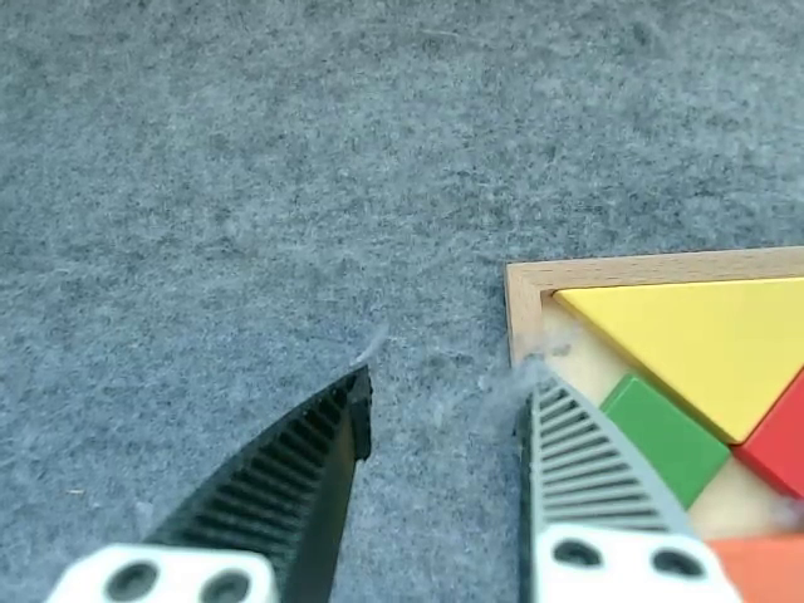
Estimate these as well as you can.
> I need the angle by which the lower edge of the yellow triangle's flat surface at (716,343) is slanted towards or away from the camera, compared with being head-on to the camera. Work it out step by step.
Normal (right, down, forward): (-0.05, -0.22, -0.97)
Result: 10 deg towards the camera
